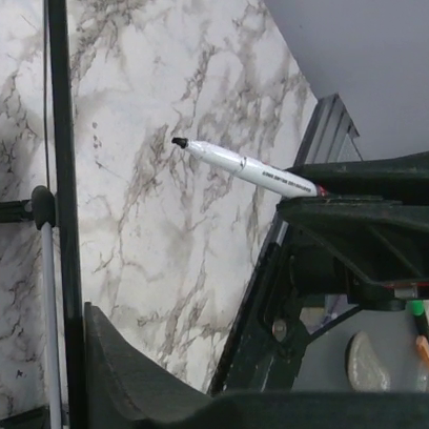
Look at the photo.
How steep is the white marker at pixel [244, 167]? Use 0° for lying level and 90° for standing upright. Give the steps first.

Ends: right [322, 198]; left [173, 138]
Axis, left to right (right, down, forward): x=0.75, y=0.28, z=0.60
Up: x=0.81, y=-0.14, z=-0.56
Result: 14°

